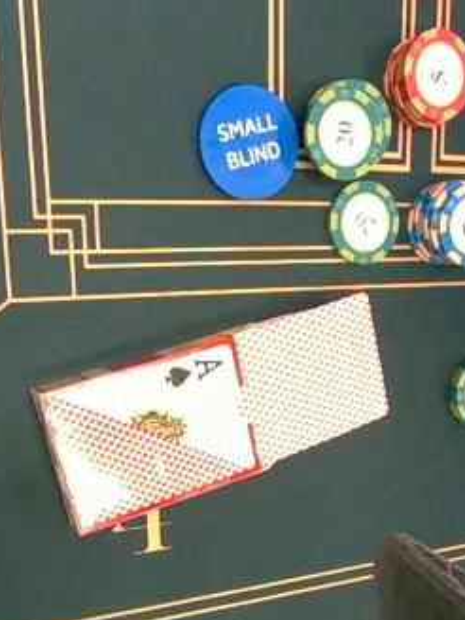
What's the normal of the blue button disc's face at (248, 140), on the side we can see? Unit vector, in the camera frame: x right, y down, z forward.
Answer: (0.39, 0.06, -0.92)
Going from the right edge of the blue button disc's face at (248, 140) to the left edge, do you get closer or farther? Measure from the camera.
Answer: Closer
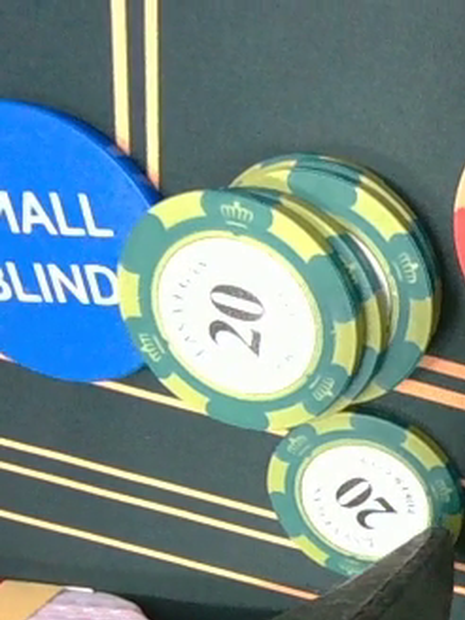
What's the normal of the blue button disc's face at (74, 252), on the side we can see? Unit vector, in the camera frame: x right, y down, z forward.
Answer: (-0.49, 0.32, -0.81)
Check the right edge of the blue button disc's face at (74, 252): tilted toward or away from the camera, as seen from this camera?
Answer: Toward
